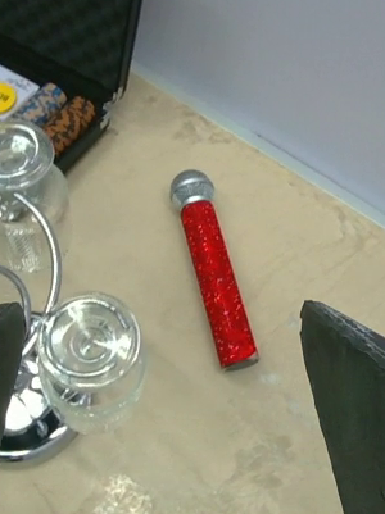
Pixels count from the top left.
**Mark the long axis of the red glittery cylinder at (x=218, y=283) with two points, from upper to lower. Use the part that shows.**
(x=193, y=202) and (x=242, y=367)

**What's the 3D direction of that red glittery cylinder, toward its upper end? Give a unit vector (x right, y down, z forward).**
(-0.24, -0.87, 0.43)

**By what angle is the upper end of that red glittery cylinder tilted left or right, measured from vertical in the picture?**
left by 16°

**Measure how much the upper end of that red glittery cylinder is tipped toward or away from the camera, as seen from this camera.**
away by 22°

